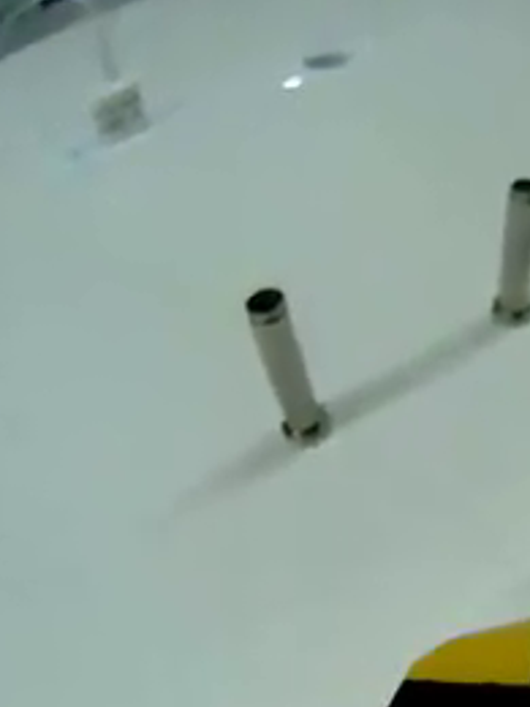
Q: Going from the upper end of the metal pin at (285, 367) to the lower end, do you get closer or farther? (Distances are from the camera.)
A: farther
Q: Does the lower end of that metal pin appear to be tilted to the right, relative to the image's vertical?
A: yes
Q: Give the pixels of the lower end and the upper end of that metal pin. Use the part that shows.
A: (314, 443) and (260, 290)
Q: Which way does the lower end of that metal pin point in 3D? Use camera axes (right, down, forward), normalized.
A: x=0.26, y=0.65, z=0.71
